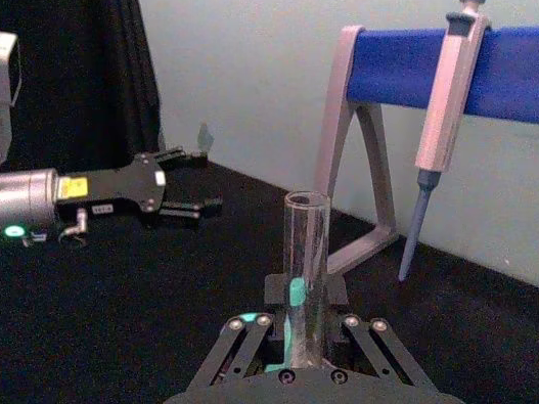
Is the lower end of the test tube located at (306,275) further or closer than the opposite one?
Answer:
further
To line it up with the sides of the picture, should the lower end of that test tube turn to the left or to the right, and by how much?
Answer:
turn it right by 3 deg
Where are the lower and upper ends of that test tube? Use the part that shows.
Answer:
(301,368) and (310,192)
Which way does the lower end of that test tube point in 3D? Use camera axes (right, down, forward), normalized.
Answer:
[-0.04, 0.98, 0.22]
